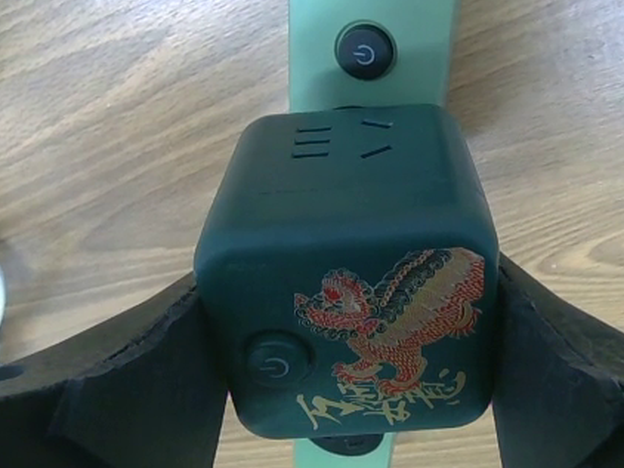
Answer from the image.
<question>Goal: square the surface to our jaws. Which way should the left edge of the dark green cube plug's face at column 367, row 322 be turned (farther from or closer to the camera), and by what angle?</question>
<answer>0 deg.</answer>
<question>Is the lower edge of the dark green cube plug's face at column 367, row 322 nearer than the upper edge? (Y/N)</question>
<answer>N</answer>
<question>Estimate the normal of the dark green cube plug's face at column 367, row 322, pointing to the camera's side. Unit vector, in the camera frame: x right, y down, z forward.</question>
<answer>x=-0.09, y=0.54, z=-0.84</answer>
